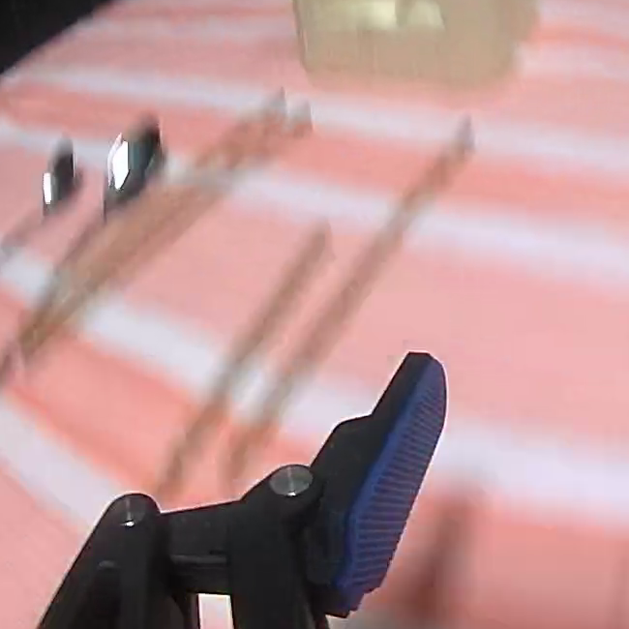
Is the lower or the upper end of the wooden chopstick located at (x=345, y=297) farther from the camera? Upper.
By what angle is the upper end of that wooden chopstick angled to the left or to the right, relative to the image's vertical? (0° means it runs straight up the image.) Right by 35°.
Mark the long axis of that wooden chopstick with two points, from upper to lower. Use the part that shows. (x=475, y=125) and (x=228, y=476)
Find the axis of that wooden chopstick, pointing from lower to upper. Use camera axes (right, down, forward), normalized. x=0.54, y=-0.72, z=0.44
